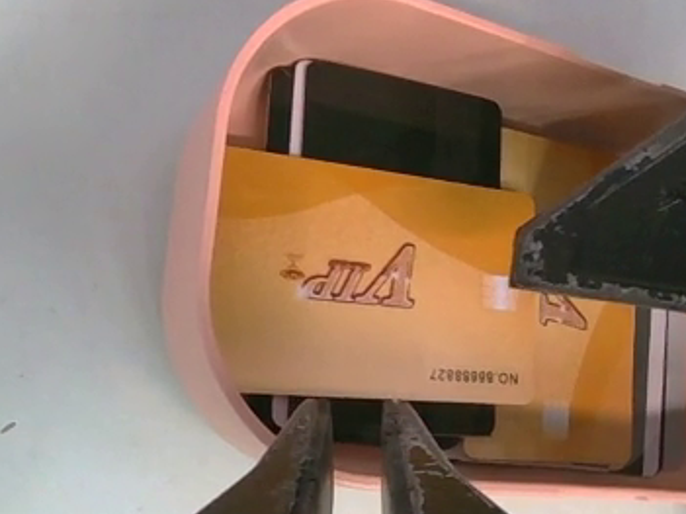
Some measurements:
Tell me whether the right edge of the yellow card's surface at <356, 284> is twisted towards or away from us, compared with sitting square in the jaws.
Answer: Away.
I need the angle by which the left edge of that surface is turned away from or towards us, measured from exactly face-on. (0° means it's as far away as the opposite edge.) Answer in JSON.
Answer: {"direction": "towards", "degrees": 24}
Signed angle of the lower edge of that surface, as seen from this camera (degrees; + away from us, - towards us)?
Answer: -5
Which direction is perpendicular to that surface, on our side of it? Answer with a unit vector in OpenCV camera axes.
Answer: x=0.40, y=-0.11, z=-0.91
